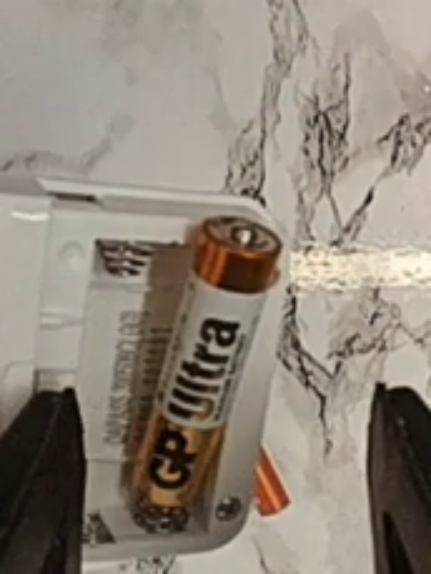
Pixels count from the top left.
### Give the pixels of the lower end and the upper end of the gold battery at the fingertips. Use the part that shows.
153,531 and 249,219

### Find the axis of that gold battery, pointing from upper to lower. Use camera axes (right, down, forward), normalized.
[-0.25, 0.87, 0.43]

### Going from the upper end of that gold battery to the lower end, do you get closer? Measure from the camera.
no

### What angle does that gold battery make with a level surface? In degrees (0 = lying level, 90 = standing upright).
23 deg

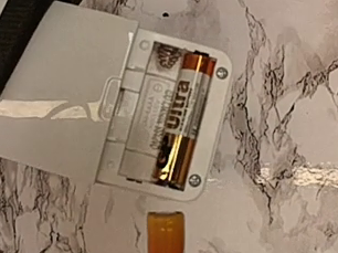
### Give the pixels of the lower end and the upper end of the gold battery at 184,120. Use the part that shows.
166,186 and 201,53

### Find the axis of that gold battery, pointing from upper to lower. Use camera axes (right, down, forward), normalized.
[-0.26, 0.96, -0.08]

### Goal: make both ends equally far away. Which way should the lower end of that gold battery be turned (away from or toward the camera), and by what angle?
turn it 7 deg away from the camera

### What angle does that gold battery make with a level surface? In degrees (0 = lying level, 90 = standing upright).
1 deg

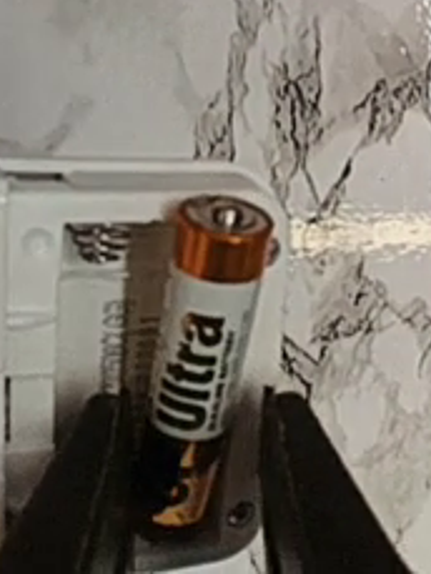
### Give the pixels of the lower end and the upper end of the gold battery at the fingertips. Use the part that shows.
171,530 and 226,196

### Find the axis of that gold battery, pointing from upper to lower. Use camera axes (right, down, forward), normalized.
[-0.13, 0.85, 0.51]

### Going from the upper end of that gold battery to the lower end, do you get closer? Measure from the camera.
no

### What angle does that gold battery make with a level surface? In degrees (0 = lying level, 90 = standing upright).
27 deg

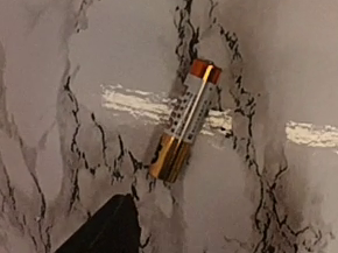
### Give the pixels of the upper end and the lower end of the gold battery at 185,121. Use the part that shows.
210,62 and 160,180

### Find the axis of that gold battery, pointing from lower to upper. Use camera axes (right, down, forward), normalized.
[0.39, -0.91, -0.14]

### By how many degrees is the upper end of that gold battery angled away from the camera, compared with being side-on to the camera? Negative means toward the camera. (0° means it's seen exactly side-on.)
-7

